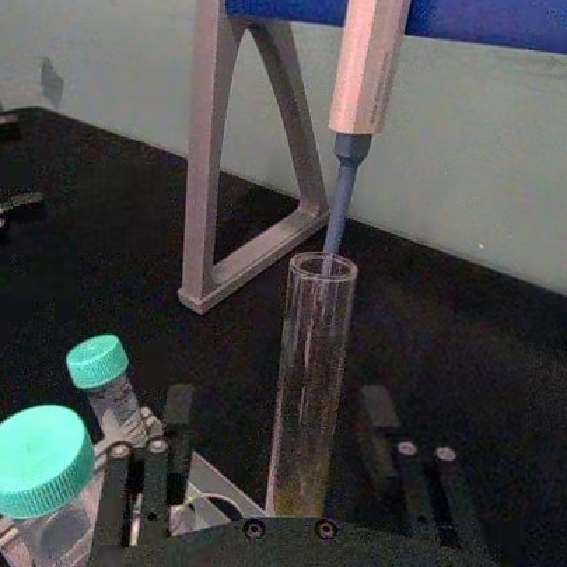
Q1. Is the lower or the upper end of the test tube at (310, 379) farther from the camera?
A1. Lower.

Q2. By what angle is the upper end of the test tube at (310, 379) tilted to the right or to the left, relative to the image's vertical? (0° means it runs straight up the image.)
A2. Right by 7°.

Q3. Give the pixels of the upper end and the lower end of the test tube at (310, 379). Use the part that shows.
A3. (324, 253) and (293, 518)

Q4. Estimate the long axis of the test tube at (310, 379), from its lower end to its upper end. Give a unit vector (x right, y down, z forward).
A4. x=0.08, y=-0.90, z=-0.43

